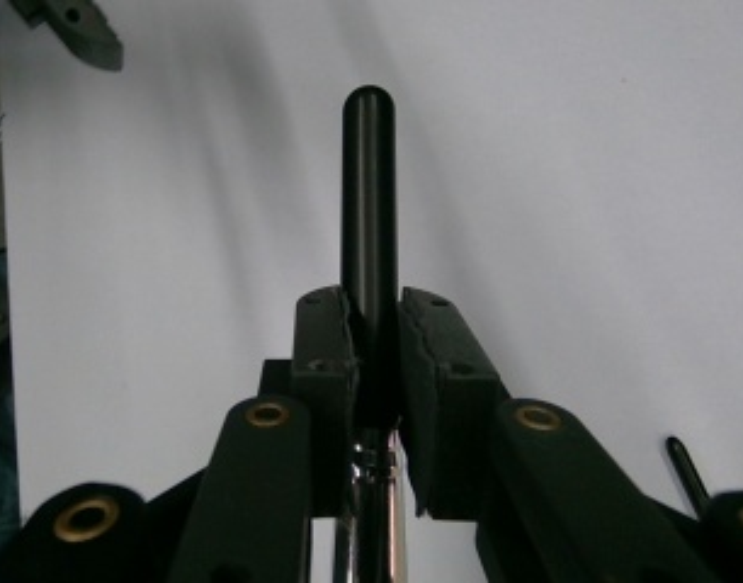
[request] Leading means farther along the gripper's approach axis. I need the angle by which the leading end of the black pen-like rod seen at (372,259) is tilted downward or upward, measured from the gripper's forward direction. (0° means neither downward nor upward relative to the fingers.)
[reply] Up by 59 deg
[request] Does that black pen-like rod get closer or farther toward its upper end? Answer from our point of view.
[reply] Farther
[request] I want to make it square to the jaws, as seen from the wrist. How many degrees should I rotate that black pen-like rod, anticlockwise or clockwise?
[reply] 0 deg
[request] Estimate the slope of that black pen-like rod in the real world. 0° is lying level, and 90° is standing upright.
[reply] 11 deg
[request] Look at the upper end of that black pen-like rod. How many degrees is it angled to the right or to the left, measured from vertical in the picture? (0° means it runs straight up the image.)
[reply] Left by 2 deg
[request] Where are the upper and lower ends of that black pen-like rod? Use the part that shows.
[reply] (367,88) and (377,426)
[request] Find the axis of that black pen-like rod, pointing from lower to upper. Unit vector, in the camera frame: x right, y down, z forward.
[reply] (-0.03, -0.97, 0.22)
